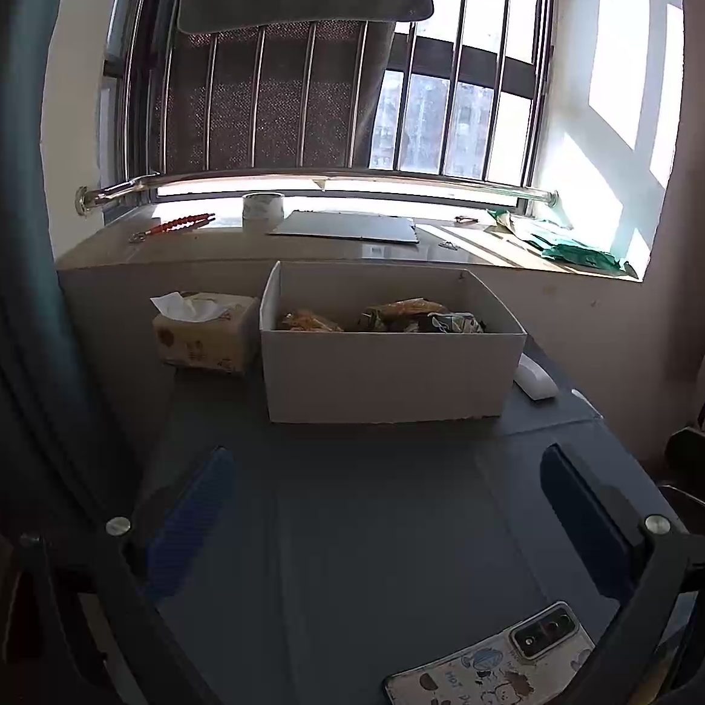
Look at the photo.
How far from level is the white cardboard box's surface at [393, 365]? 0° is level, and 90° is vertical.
90 deg
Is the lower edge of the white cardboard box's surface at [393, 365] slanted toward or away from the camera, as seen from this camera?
Away
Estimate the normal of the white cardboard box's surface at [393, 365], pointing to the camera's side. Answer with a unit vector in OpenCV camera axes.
[0.07, 0.55, -0.83]
